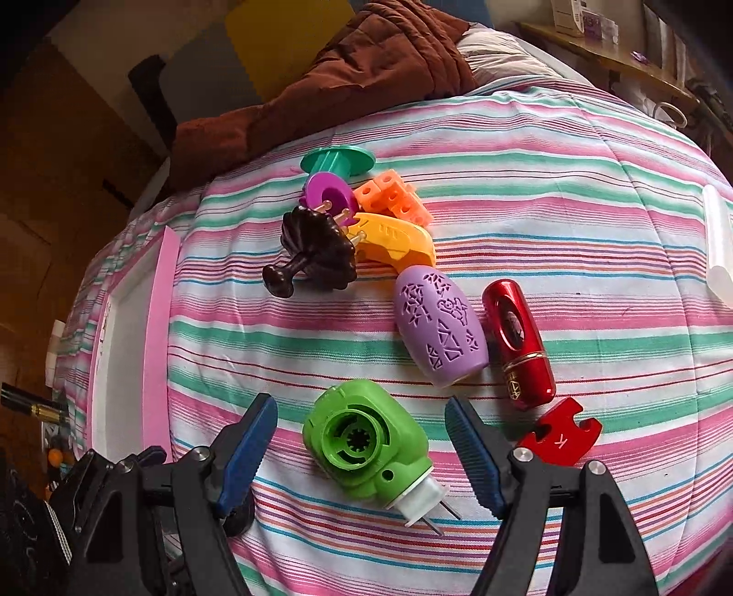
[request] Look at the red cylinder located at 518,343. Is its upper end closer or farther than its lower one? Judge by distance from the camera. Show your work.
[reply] Ends: upper 498,280; lower 533,407
Axis, lower to upper (right, down, forward): [-0.08, -0.85, 0.52]
Result: farther
